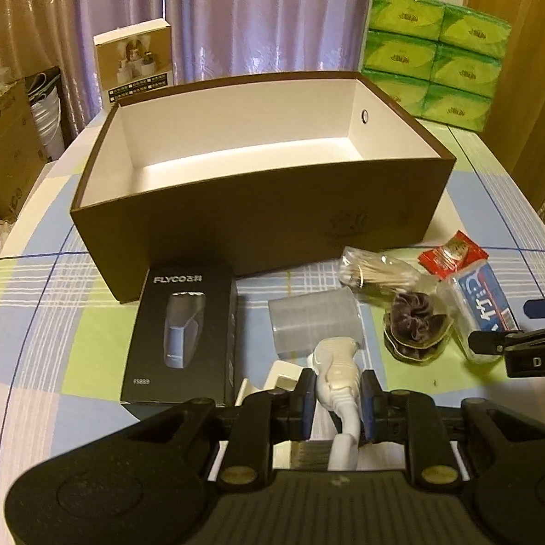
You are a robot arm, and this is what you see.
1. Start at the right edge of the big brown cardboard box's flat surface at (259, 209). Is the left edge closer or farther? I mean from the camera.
closer
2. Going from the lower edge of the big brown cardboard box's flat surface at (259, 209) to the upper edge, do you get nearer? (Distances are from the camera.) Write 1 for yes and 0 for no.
1
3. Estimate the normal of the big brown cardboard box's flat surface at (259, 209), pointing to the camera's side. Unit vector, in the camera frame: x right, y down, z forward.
[0.23, 0.76, -0.61]
